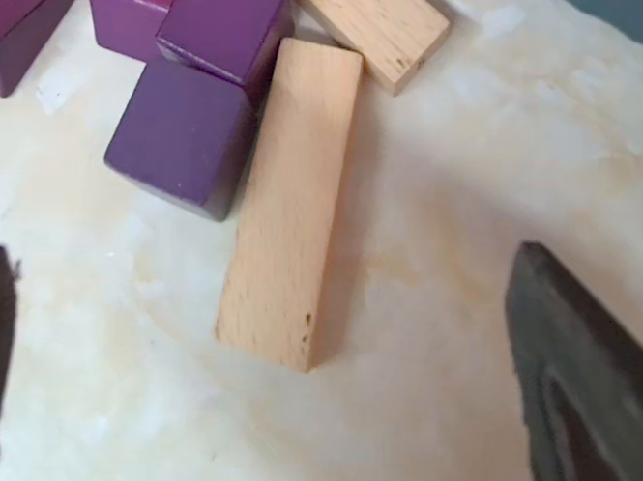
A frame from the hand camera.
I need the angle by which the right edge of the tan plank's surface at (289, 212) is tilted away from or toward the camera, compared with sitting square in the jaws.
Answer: 8° toward
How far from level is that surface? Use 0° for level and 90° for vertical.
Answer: 1°
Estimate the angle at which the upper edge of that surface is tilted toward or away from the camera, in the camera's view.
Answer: 8° away
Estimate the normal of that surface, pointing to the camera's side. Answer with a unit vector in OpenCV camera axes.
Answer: (-0.05, -0.10, -0.99)
